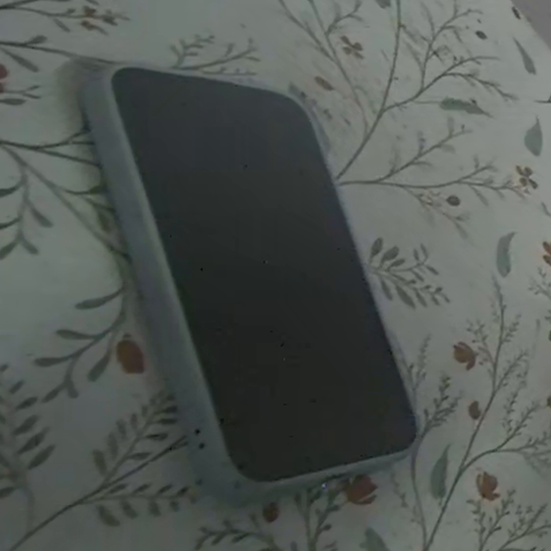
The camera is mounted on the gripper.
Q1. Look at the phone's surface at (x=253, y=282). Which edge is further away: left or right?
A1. The right edge

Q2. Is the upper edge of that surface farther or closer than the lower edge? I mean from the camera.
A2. Farther

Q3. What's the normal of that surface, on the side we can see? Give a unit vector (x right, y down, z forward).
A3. x=0.60, y=-0.45, z=-0.67

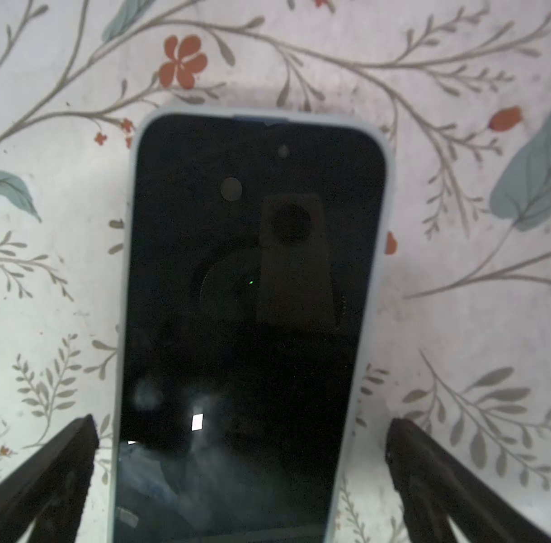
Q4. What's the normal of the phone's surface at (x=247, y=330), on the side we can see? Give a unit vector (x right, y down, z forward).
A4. x=-0.05, y=0.15, z=-0.99

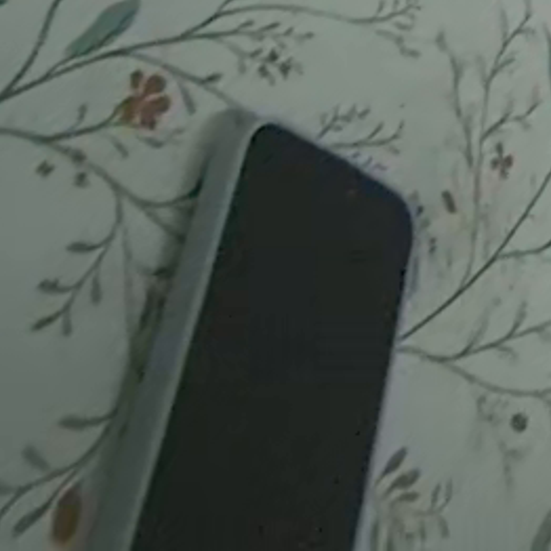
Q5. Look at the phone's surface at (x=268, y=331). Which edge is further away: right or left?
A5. The right edge

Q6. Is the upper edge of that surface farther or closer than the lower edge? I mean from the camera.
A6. Farther

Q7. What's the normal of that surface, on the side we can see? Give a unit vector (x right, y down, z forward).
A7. x=0.74, y=-0.31, z=-0.60

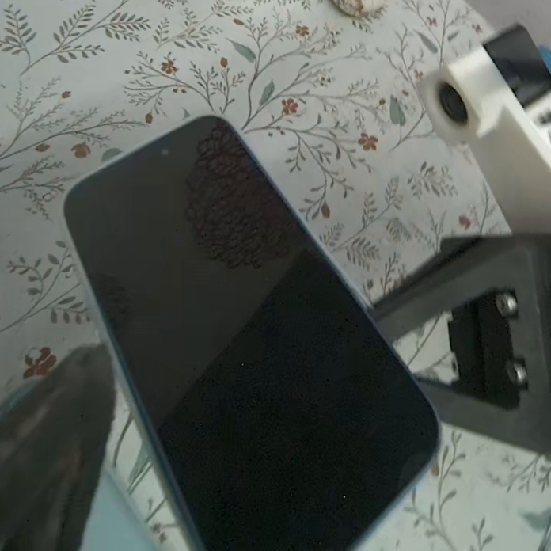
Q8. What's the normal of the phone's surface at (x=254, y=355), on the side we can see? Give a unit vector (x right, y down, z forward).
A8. x=-0.10, y=-0.37, z=-0.92

